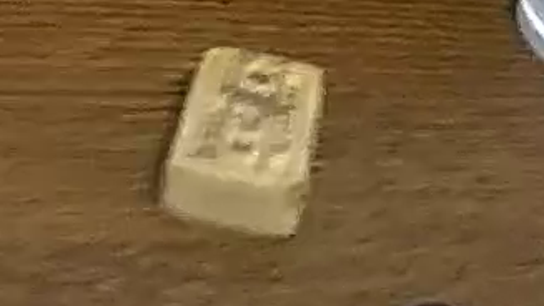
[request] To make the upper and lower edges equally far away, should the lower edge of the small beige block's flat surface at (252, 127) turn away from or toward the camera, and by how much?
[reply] Turn it 45 degrees away from the camera.
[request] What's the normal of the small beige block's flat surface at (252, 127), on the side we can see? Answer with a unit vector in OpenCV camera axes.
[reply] x=0.15, y=-0.68, z=-0.72
